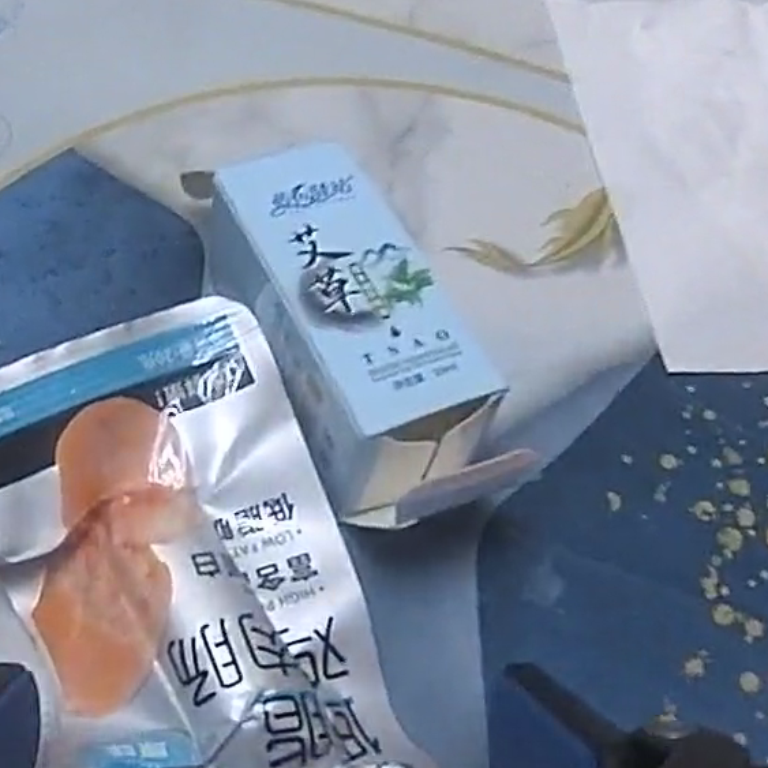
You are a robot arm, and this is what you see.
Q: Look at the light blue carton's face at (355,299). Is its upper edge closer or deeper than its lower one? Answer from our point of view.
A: deeper
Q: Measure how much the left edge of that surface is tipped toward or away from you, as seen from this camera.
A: toward me by 8°
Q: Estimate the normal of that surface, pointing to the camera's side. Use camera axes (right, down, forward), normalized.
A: [0.13, -0.57, -0.81]
